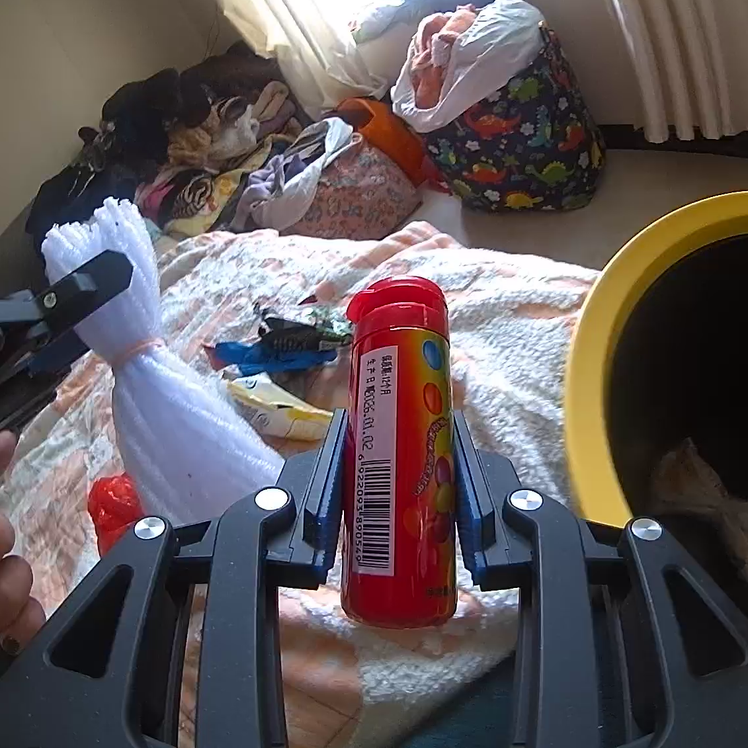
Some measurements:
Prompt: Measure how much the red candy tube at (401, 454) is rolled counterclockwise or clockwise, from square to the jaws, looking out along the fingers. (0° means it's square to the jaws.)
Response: 0°

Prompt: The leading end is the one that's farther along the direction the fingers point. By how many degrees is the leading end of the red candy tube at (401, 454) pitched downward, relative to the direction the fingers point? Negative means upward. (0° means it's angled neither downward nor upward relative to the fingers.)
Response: -47

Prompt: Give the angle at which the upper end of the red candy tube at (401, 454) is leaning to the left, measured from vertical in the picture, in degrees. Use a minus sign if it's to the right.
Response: 0

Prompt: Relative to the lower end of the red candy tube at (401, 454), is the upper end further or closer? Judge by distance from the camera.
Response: further

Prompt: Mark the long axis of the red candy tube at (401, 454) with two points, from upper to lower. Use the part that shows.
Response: (400, 278) and (401, 628)

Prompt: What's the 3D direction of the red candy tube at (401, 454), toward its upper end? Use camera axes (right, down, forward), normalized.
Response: x=0.02, y=-0.93, z=0.36

